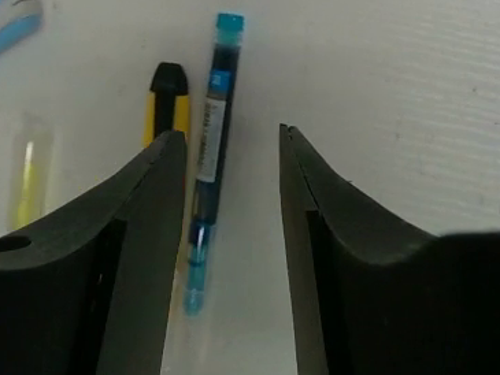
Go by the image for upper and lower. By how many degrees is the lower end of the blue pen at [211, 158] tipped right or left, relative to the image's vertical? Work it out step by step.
Ends: lower [191, 315]; upper [231, 14]
Result: 8 degrees left
